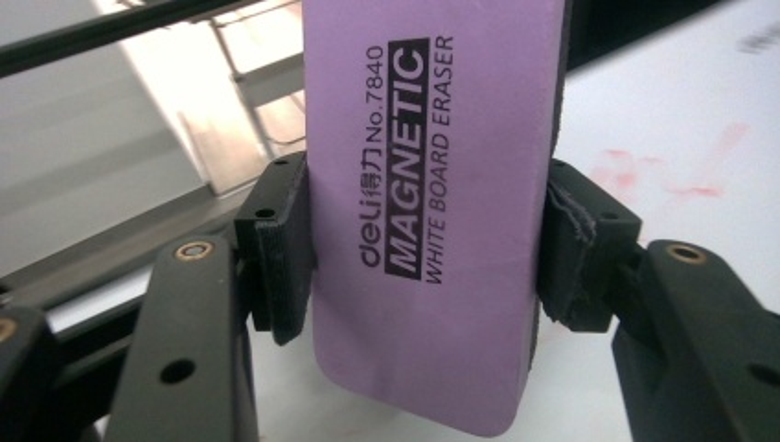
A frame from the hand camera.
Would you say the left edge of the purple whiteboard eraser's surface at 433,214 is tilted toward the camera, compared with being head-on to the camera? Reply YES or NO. NO
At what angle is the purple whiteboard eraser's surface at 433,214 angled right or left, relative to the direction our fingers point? left by 23 degrees
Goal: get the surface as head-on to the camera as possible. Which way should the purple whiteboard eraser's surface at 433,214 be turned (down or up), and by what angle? turn it up by 13 degrees
